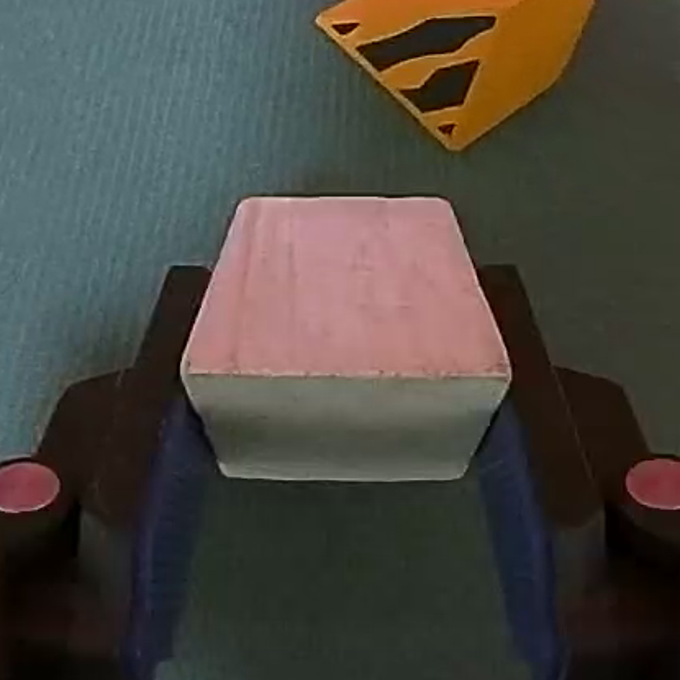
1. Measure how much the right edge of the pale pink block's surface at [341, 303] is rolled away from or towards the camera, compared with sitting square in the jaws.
2° away from the camera
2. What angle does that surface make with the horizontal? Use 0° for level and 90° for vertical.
32°
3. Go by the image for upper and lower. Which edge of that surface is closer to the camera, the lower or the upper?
the lower edge
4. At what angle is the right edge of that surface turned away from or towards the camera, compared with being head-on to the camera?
5° away from the camera
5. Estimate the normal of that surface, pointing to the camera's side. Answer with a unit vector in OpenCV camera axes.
(0.04, -0.84, -0.55)
